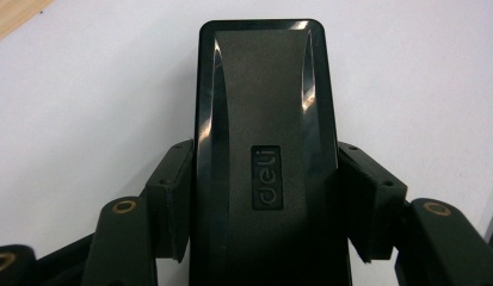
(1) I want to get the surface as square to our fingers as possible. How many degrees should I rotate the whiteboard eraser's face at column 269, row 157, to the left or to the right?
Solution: Turn it left by 1 degree.
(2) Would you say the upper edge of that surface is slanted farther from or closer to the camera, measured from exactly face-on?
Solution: Farther.
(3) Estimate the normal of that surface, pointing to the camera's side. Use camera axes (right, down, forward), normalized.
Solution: x=0.04, y=-0.28, z=-0.96
